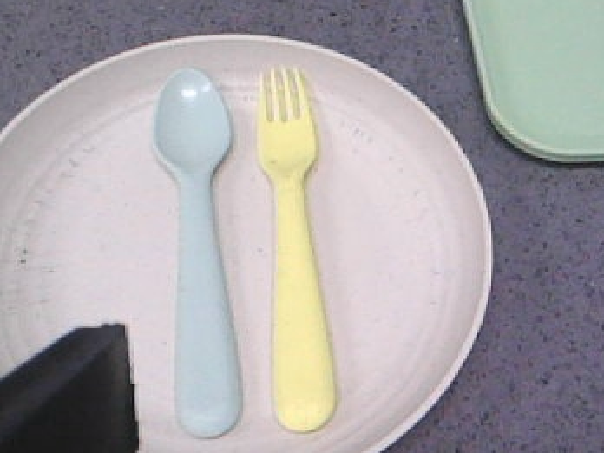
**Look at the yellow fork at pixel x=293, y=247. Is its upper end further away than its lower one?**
yes

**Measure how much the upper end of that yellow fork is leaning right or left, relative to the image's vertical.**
left by 4°

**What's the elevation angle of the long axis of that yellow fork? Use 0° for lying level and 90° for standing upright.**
1°

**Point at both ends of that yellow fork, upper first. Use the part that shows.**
x=279, y=69 and x=306, y=431

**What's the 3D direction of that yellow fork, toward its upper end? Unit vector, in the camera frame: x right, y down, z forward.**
(-0.07, -0.84, 0.55)

